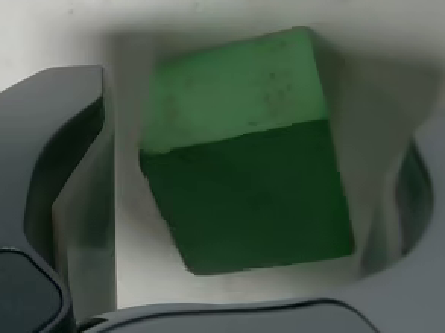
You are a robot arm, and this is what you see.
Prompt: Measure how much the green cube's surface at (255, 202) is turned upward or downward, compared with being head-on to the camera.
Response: 39 degrees downward

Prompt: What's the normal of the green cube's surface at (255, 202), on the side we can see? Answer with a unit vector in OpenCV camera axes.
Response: [0.00, 0.58, -0.81]

